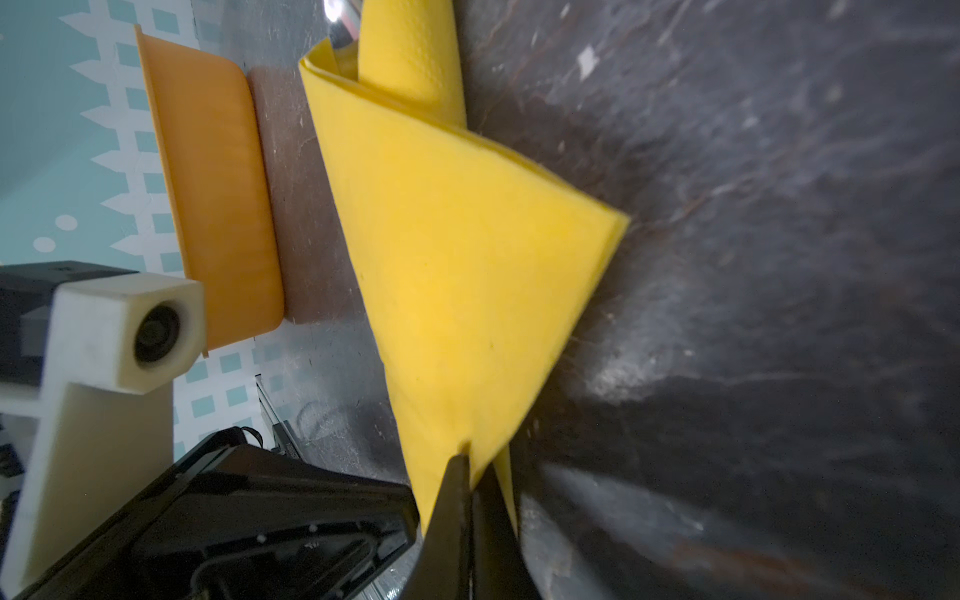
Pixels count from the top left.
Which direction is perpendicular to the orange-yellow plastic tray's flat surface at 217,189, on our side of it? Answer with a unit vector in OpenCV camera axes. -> x=0.80, y=0.06, z=-0.60
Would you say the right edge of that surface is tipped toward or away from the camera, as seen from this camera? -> Away
